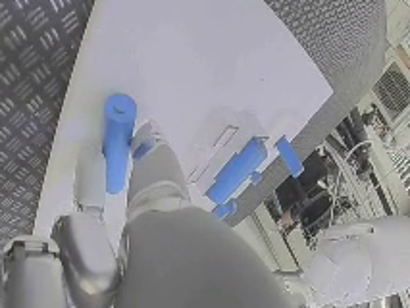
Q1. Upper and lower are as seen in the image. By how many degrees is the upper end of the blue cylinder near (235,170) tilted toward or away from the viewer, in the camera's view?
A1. 22° toward the viewer

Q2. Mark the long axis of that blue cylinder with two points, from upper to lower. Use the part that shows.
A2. (262,141) and (209,199)

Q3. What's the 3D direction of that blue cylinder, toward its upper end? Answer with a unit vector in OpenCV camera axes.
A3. (0.64, -0.64, -0.42)

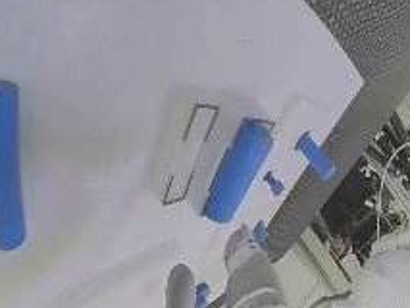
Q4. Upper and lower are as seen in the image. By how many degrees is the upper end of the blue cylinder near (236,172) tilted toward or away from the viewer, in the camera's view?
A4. 29° toward the viewer

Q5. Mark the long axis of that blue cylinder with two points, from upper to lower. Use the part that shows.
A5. (262,125) and (211,219)

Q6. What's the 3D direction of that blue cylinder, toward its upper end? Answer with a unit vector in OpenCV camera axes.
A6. (0.41, -0.77, -0.48)

